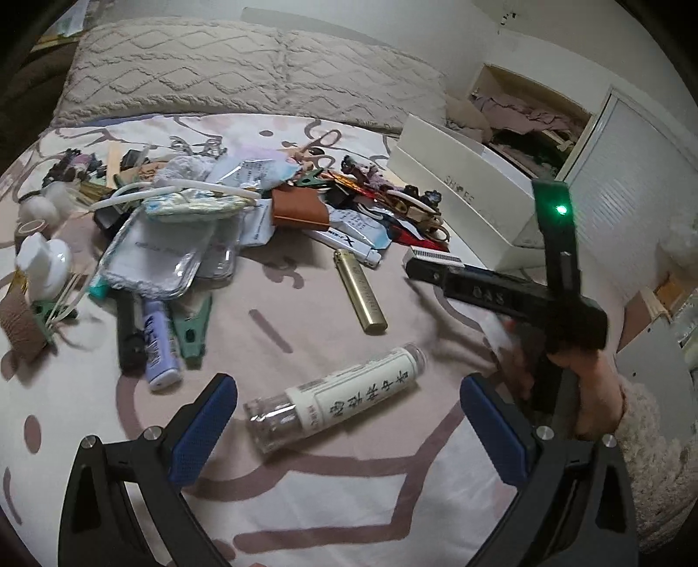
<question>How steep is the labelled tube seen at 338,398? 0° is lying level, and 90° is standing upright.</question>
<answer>0 deg.</answer>
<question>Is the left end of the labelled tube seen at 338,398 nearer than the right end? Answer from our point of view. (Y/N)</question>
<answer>Y</answer>
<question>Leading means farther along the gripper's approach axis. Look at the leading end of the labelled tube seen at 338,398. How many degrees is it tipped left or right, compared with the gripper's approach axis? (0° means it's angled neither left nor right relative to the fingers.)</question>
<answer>55 deg right.</answer>
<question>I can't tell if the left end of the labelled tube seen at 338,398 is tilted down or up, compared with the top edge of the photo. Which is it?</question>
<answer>Down.</answer>
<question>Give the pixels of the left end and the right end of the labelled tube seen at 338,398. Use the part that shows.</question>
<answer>249,433 and 425,356</answer>
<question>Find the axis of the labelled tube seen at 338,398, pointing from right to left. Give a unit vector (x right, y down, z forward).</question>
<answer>(-0.81, 0.16, -0.56)</answer>
